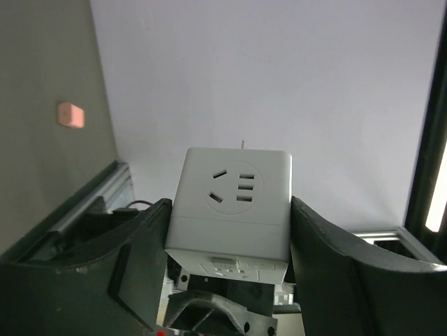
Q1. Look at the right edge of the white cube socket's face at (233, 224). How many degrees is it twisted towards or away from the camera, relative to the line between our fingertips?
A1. towards the camera by 6°

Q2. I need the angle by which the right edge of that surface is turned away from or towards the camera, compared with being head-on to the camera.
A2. towards the camera by 6°

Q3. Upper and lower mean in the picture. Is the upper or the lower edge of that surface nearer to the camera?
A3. the lower edge

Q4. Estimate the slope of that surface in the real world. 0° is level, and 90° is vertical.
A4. 85°

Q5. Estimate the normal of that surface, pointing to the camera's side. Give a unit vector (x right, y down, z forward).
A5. (-0.13, -0.56, -0.82)

